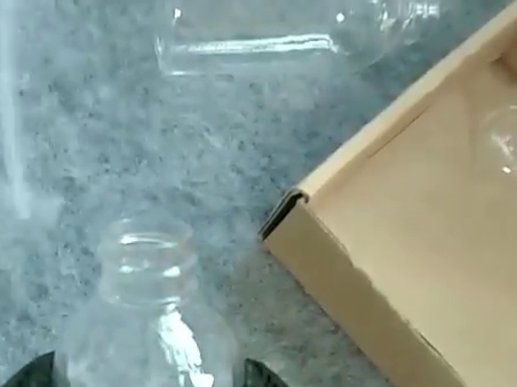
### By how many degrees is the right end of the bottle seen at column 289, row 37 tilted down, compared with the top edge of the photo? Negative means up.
-3

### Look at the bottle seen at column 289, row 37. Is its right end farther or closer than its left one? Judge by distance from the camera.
Farther.

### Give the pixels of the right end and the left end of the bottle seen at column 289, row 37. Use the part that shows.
column 438, row 30 and column 155, row 44

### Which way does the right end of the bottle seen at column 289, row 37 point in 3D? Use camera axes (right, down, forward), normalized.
x=0.94, y=-0.08, z=0.33

